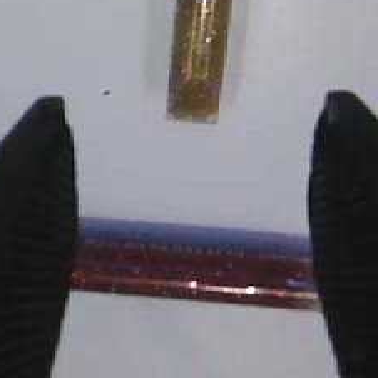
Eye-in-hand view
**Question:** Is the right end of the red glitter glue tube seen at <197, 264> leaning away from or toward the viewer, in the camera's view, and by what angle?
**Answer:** Toward by 2 degrees

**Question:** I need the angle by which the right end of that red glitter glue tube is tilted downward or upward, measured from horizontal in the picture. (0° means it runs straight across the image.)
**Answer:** Down by 5 degrees

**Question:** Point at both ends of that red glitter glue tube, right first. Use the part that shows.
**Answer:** <319, 276> and <76, 254>

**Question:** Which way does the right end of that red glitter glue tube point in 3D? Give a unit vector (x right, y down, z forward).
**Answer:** (1.00, 0.08, -0.05)

